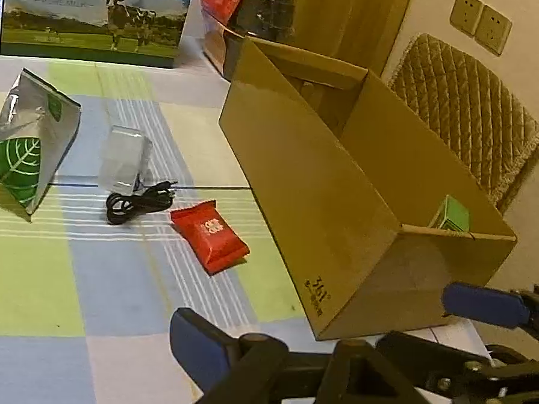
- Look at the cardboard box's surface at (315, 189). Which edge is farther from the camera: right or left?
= Left.
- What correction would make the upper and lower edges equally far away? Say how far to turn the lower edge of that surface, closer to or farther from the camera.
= Turn it farther from the camera by 7 degrees.
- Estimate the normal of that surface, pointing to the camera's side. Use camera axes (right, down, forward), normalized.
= [-0.86, -0.06, -0.50]
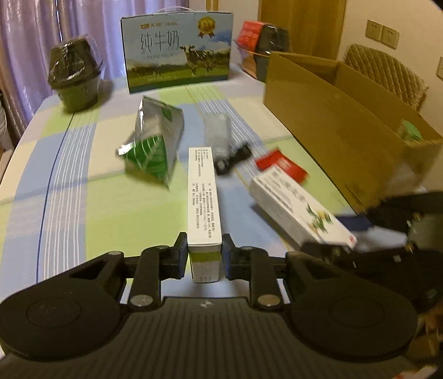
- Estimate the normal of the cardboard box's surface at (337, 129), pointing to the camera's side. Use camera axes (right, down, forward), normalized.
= [-0.96, 0.19, -0.22]
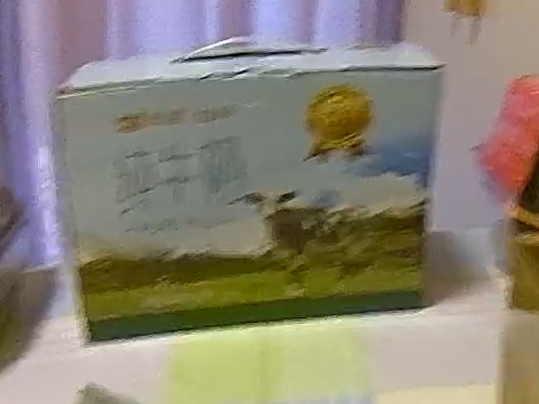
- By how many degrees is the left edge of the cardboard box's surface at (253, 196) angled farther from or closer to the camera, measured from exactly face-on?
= Closer by 3 degrees.
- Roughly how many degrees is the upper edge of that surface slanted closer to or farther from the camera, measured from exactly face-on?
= Closer by 18 degrees.
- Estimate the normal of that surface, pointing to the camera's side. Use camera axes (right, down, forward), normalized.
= [0.06, 0.32, -0.95]
